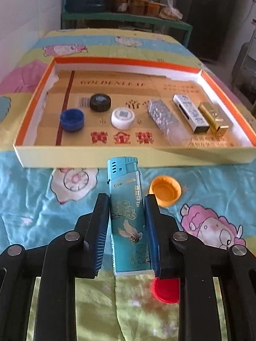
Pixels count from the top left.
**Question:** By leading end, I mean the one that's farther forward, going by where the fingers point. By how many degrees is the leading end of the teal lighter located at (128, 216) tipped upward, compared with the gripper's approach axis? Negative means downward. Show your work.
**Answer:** Ends: upper (123, 157); lower (133, 274)
Axis, lower to upper (right, down, forward): x=-0.08, y=-0.90, z=0.43
Fingers: x=-0.01, y=-0.37, z=0.93
Result: 43

